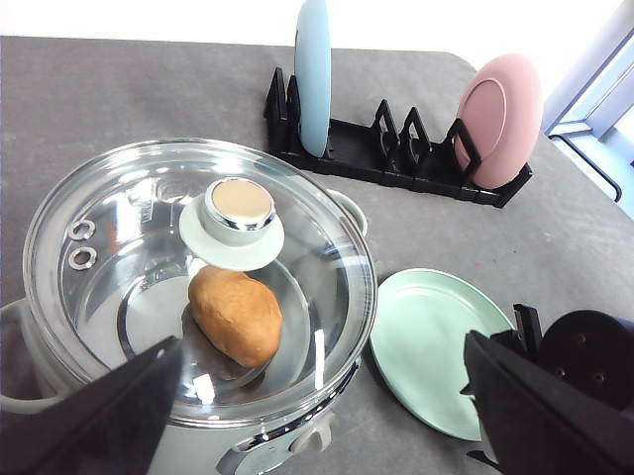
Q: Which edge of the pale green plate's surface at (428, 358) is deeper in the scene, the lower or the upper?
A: Upper
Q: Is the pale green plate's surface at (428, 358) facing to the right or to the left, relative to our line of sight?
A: Right
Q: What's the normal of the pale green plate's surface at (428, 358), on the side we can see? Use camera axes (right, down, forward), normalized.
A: x=0.32, y=-0.63, z=-0.71
